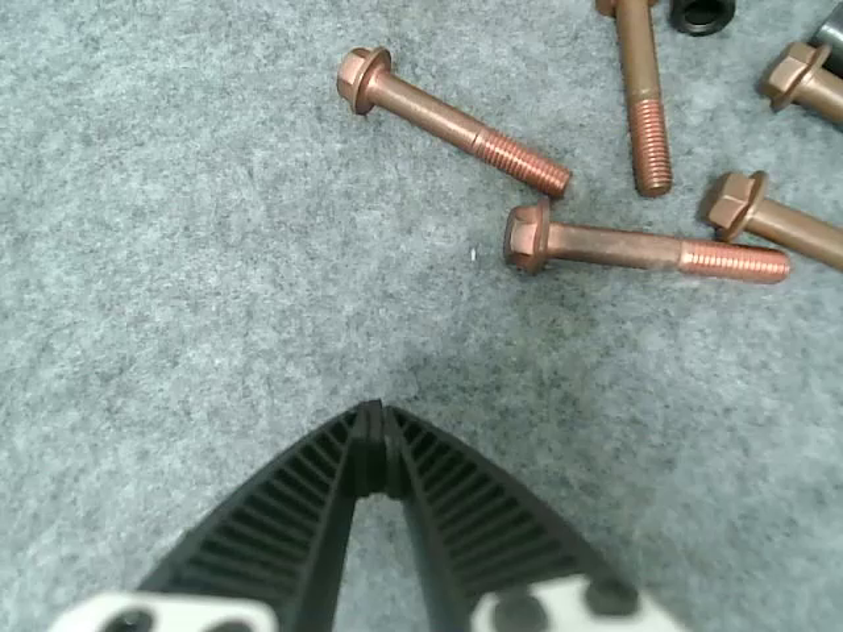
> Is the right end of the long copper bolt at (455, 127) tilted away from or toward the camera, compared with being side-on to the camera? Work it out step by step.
Ends: right (565, 188); left (342, 64)
Axis, left to right (right, down, forward): [0.85, 0.51, -0.12]
Result: toward the camera
